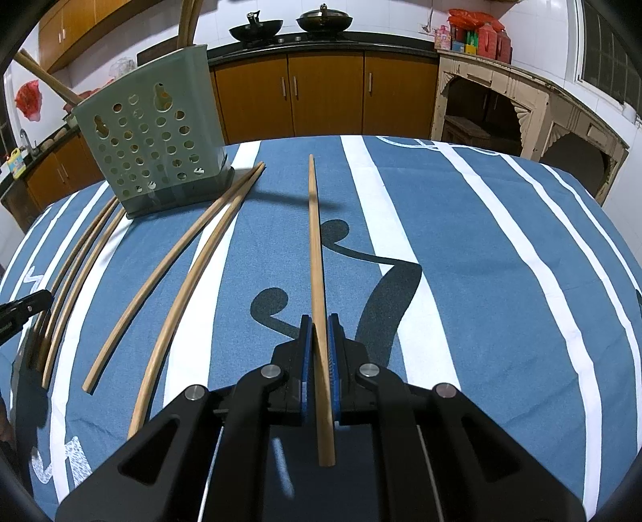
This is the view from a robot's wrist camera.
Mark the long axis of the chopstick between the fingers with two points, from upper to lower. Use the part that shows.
(x=311, y=154) and (x=327, y=466)

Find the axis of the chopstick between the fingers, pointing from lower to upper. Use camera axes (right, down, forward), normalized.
[-0.05, -0.74, 0.67]

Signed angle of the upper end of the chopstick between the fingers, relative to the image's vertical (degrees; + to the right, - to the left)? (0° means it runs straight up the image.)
-3

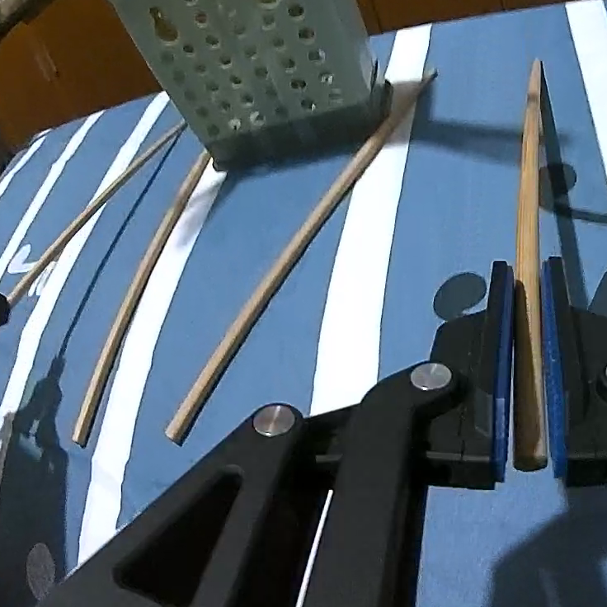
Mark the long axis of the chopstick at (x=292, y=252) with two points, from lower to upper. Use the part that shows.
(x=171, y=440) and (x=433, y=70)

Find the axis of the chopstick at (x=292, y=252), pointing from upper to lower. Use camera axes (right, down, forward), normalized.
[-0.54, 0.80, -0.24]

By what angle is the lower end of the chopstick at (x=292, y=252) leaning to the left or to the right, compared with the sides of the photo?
35° left.

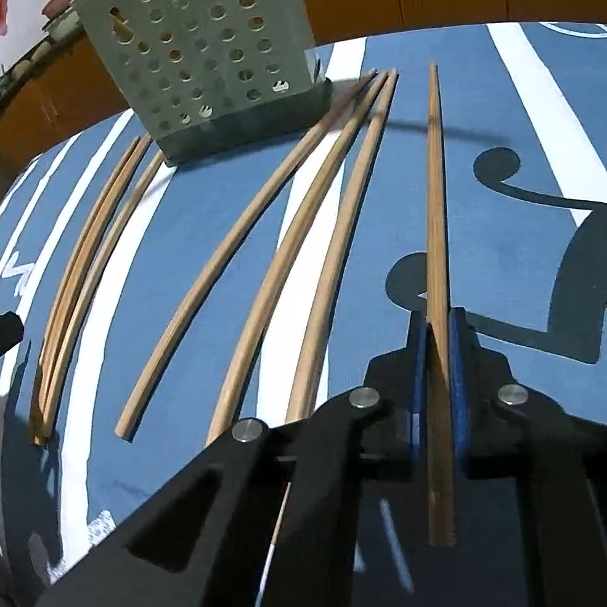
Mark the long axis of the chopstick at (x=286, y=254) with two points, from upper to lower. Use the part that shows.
(x=385, y=70) and (x=213, y=446)

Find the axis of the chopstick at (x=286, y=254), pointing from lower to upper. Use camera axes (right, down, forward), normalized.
[0.34, -0.86, 0.37]

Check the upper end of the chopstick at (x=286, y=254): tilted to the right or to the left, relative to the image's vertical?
Right.

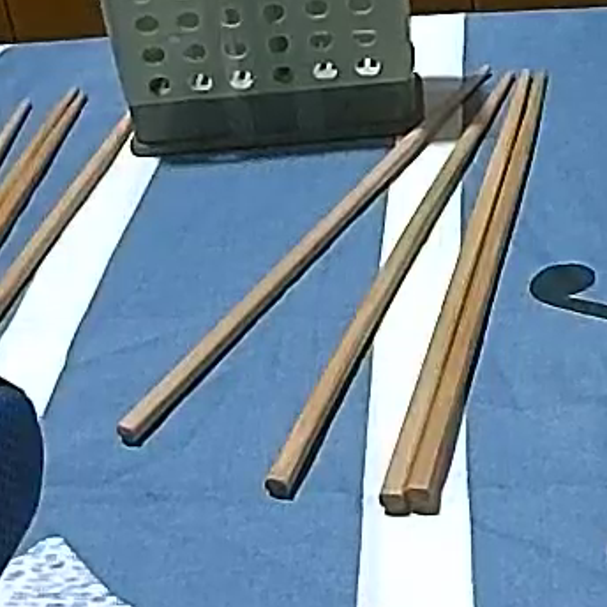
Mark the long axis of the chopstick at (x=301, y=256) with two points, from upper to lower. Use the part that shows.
(x=481, y=72) and (x=122, y=439)

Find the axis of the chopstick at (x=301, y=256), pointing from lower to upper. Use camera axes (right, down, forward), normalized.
[0.52, -0.56, 0.65]

